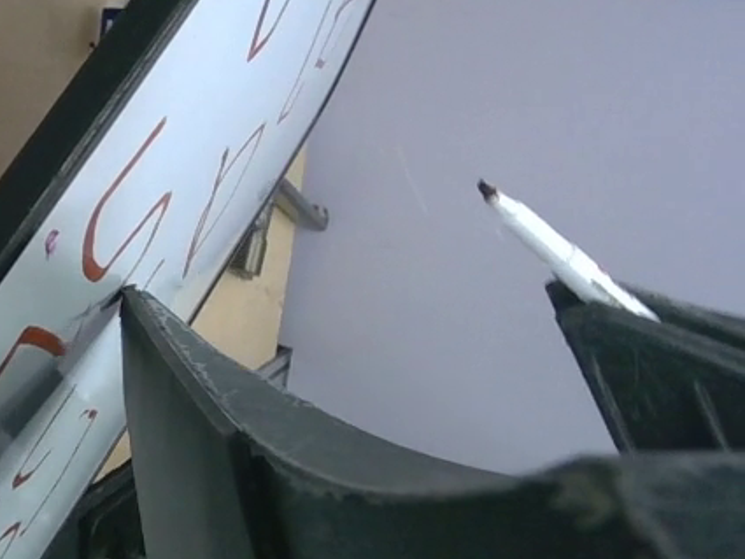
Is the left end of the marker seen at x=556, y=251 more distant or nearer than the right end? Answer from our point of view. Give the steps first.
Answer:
Ends: left x=476, y=183; right x=646, y=327
Axis, right to left (right, down, forward): (-0.65, -0.57, -0.51)
Result: nearer
